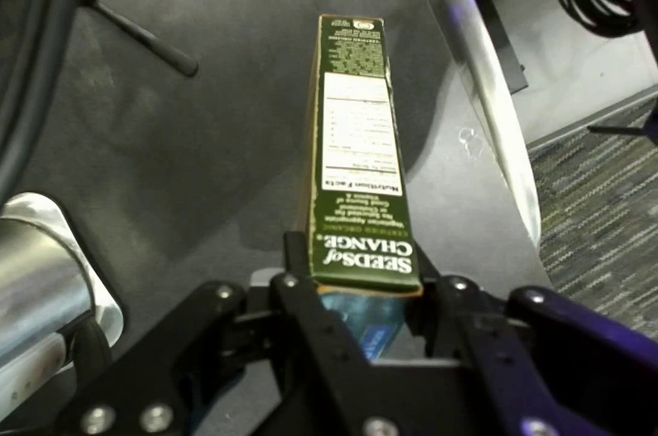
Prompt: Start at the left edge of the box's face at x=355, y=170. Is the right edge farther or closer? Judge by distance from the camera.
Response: farther

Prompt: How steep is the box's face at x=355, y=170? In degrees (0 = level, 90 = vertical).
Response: 54 degrees

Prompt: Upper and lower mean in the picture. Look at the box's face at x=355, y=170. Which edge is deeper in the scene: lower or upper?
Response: the upper edge

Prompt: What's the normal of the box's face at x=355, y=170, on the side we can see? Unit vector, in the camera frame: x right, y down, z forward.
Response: [0.11, -0.65, -0.76]

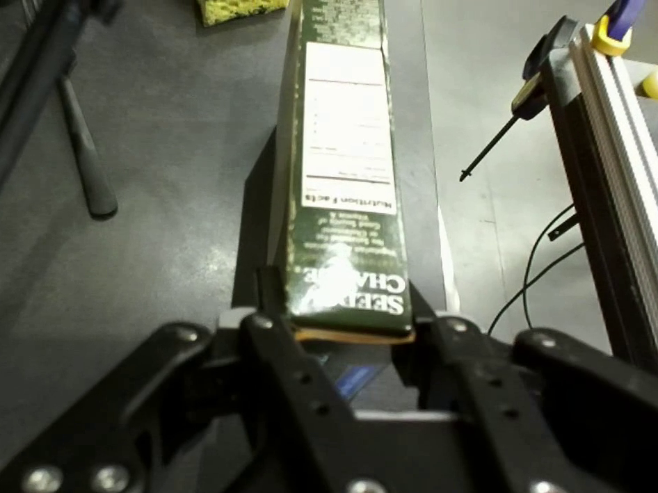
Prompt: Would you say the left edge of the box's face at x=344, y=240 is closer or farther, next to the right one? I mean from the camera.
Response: closer

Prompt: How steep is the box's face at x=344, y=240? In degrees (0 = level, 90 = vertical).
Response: 8 degrees

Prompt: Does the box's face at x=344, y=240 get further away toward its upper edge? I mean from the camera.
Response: yes

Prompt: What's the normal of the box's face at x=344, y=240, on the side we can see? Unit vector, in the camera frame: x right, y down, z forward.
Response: [0.16, -0.56, -0.81]

